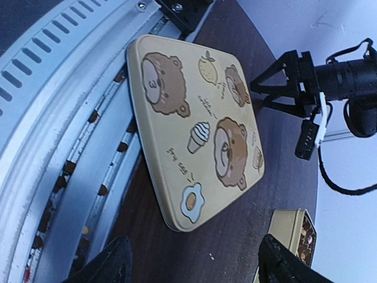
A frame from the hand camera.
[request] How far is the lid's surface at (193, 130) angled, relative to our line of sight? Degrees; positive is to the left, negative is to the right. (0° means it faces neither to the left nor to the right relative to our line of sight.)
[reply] -46
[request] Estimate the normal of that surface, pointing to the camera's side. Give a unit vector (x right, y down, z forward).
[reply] (0.70, -0.12, -0.71)
